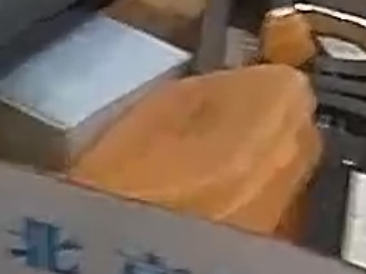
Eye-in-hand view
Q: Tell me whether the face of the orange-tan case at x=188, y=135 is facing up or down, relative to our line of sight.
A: up
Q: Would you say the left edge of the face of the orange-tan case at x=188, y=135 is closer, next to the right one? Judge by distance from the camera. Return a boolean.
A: false
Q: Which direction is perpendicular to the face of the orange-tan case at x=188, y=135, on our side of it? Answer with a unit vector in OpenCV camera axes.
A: [-0.34, -0.85, -0.40]
